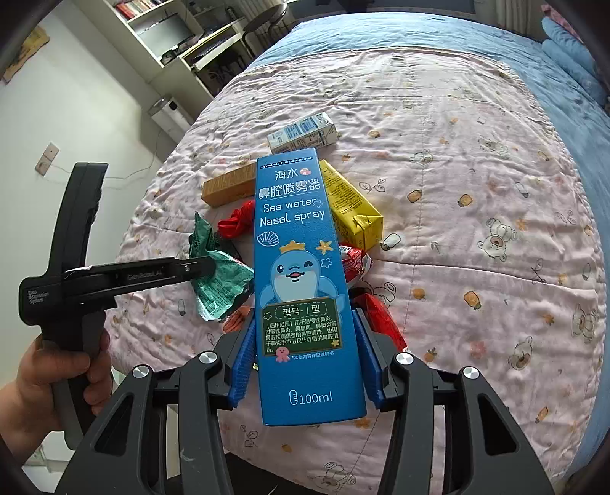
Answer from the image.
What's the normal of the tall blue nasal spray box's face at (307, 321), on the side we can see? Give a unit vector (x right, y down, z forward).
(-0.11, -0.53, -0.84)
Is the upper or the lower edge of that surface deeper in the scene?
The upper edge.
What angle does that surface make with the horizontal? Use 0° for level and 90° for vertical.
14 degrees.
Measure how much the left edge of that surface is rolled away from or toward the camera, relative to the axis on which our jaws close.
7 degrees away from the camera.
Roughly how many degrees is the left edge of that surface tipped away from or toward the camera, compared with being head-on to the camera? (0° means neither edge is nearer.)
6 degrees away from the camera.
